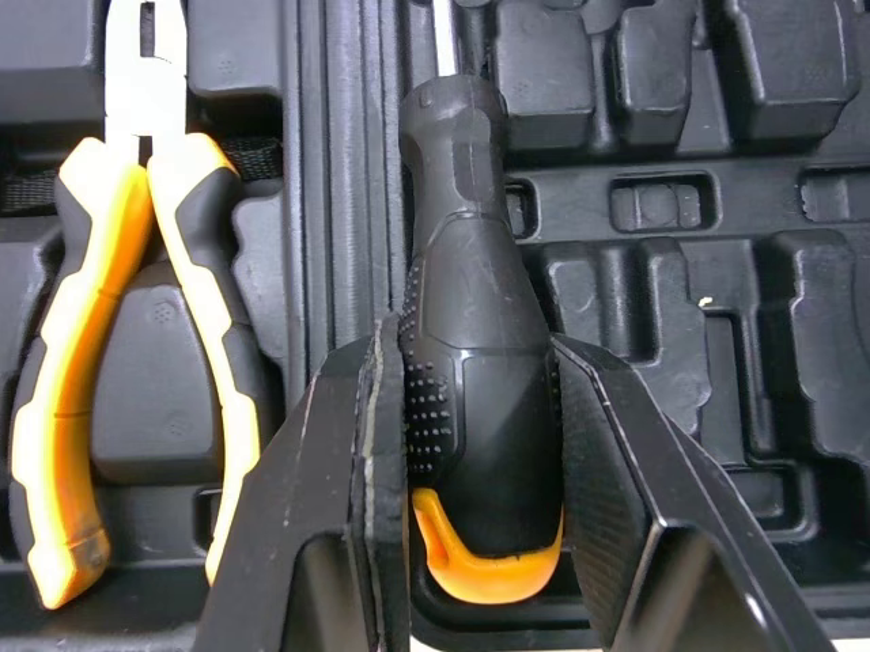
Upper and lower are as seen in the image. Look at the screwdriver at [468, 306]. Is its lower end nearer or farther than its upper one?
nearer

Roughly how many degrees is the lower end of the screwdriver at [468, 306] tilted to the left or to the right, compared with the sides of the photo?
right by 6 degrees

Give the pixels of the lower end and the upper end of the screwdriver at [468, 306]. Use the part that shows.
[498, 603] and [435, 0]

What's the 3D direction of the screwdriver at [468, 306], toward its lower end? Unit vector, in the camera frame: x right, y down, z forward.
(0.08, 0.95, -0.31)

